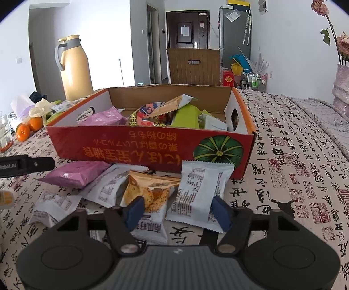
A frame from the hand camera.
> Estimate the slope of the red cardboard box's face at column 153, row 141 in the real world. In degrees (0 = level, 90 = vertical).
87 degrees
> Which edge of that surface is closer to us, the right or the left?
the right edge
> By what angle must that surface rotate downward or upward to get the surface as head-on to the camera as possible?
turn it upward by 36 degrees
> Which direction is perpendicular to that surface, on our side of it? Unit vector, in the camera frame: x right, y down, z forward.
x=-0.20, y=0.58, z=-0.79
